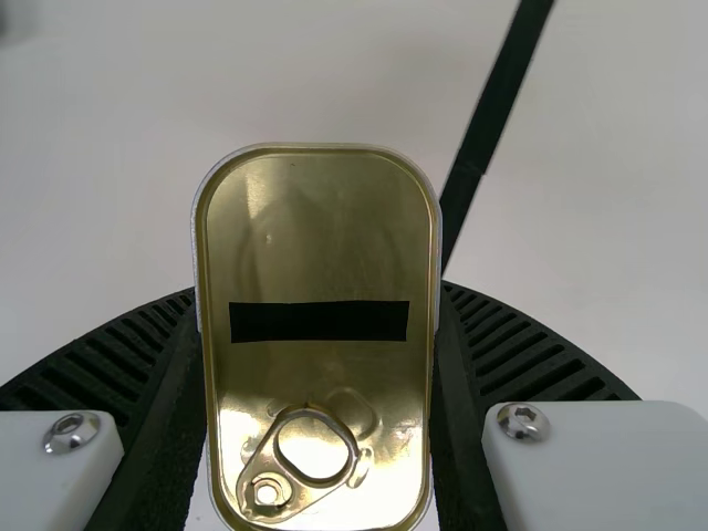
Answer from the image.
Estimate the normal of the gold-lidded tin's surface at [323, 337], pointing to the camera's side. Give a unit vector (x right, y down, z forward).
(0.03, 0.06, -1.00)

